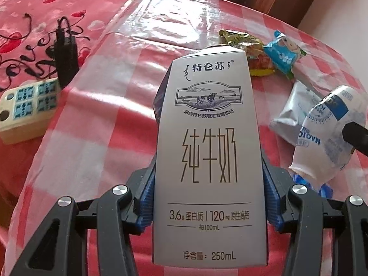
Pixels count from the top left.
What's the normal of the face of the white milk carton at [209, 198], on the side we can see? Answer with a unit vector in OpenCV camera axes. [-0.14, -0.26, -0.95]
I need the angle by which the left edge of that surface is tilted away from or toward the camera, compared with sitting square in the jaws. 2° away from the camera
